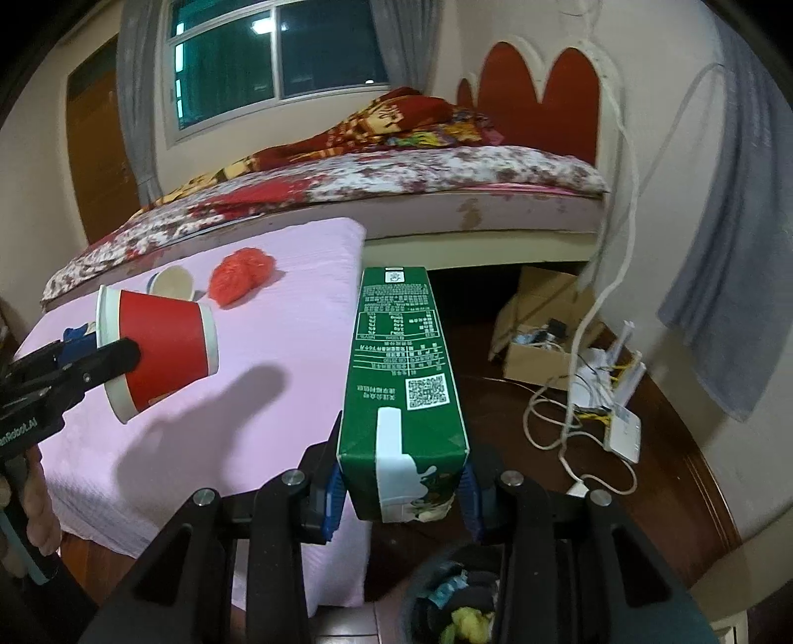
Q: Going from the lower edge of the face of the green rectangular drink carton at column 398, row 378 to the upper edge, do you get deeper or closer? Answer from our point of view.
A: deeper
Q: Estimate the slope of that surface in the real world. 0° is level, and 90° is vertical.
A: 4 degrees
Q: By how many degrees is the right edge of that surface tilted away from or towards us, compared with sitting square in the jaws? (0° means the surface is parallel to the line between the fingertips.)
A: 1 degree towards
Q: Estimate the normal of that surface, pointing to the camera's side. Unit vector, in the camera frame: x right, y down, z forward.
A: x=-0.02, y=-0.80, z=-0.60
